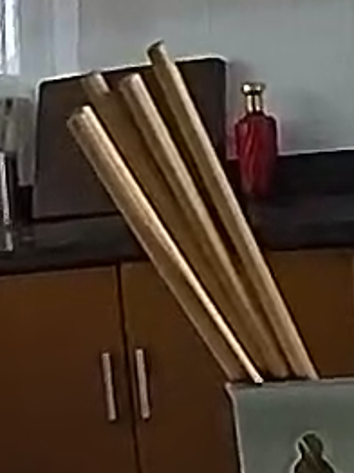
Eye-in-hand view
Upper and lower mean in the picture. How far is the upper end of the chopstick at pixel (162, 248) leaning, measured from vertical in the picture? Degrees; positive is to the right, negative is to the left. -32
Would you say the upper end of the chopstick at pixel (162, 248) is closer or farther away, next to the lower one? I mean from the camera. closer
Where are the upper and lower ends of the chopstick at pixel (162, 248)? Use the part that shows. (77, 108) and (250, 387)
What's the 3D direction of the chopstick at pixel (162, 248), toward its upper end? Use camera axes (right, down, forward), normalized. [-0.52, -0.83, -0.22]
